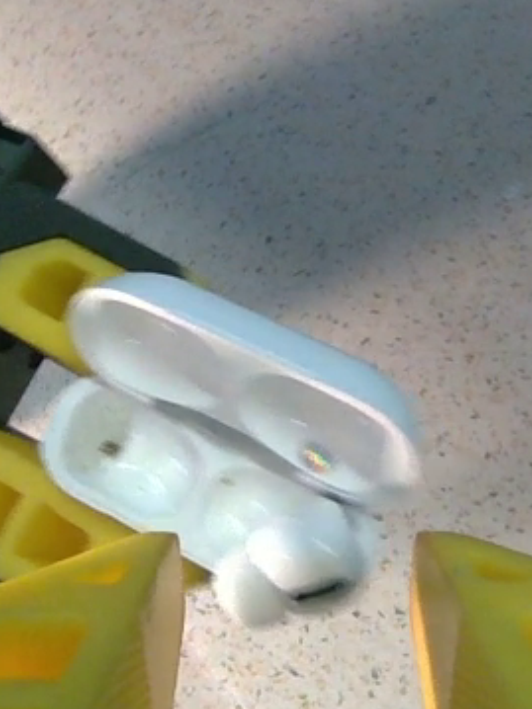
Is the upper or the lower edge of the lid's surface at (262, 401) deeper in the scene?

lower

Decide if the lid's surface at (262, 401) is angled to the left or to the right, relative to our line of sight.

left

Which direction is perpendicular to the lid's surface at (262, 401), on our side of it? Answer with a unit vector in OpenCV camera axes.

x=-0.42, y=0.60, z=-0.68

